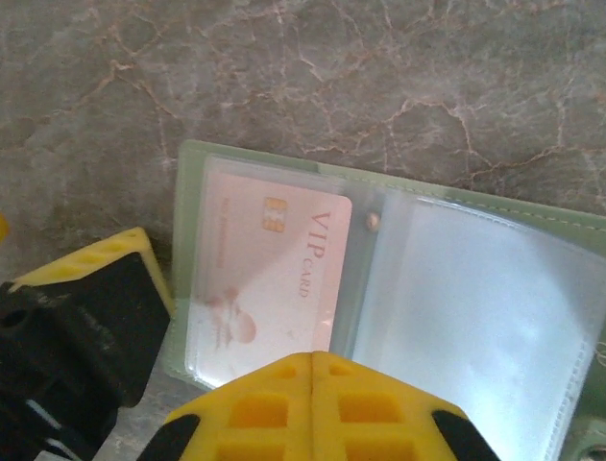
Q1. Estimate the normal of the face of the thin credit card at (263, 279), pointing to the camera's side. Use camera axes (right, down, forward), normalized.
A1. (-0.45, 0.10, -0.89)

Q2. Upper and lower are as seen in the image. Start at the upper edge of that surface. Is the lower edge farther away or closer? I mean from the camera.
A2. farther away

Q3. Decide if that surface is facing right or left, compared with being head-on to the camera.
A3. left

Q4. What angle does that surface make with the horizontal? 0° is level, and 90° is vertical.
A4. 1 degree

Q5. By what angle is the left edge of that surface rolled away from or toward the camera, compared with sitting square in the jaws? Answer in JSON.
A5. {"direction": "away", "degrees": 25}

